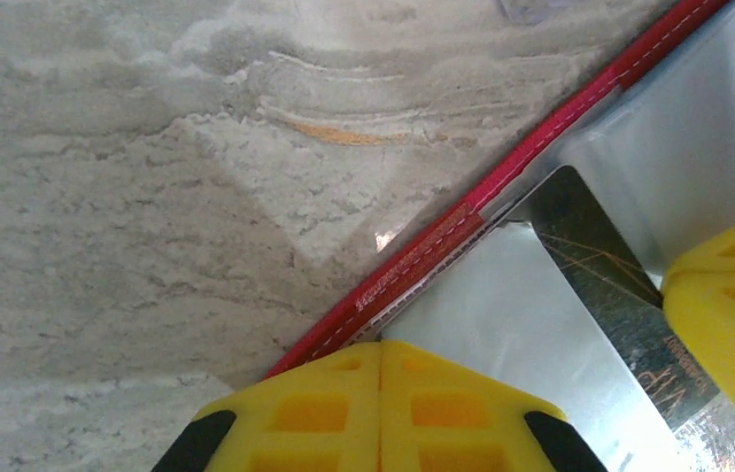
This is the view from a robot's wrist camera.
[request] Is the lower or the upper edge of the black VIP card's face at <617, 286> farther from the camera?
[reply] The lower edge.
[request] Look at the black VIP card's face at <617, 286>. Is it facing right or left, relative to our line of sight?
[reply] Right.
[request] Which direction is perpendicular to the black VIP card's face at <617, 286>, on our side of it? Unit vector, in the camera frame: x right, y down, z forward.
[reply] (0.24, 0.29, -0.93)
